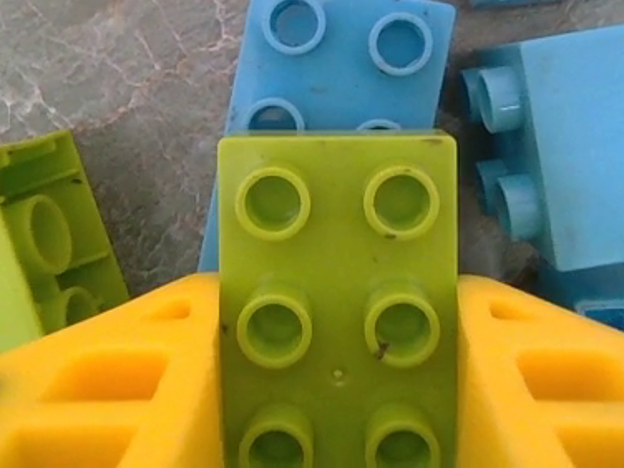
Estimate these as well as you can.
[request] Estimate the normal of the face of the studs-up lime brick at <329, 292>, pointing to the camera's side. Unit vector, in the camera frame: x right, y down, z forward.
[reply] (-0.05, 0.21, -0.98)
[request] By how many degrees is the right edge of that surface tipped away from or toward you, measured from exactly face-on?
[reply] toward me by 2 deg
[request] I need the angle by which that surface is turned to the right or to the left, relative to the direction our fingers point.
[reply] 0 deg
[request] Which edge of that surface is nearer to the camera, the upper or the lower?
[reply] the upper edge
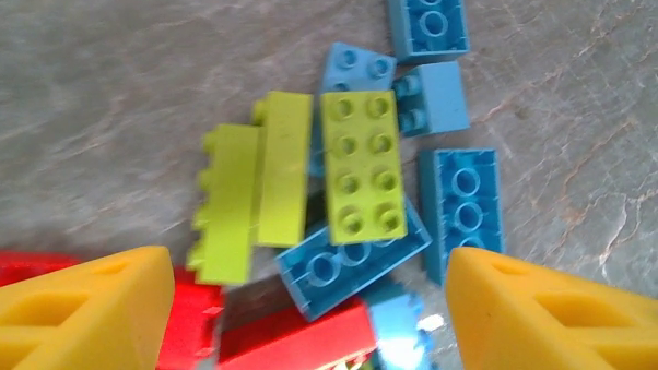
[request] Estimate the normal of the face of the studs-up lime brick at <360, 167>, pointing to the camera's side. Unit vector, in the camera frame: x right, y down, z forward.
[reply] (0.21, 0.04, -0.98)
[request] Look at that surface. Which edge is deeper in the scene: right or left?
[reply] the right edge
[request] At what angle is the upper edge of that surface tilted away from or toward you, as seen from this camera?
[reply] 0 deg
